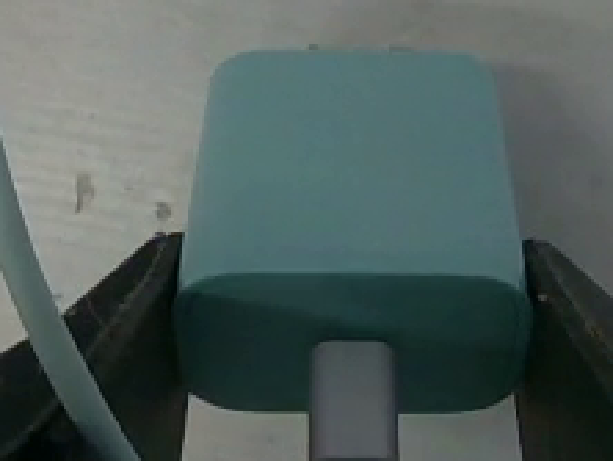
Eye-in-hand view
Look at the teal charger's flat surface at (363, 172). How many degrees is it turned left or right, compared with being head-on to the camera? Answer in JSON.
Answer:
{"direction": "none", "degrees": 0}
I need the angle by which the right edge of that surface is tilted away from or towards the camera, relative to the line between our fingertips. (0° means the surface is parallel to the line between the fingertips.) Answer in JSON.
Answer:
{"direction": "none", "degrees": 0}
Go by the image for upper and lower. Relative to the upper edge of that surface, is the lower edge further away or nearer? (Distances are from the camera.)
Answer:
nearer
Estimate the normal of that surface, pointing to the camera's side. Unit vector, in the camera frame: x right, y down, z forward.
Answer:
x=-0.04, y=-0.62, z=-0.78
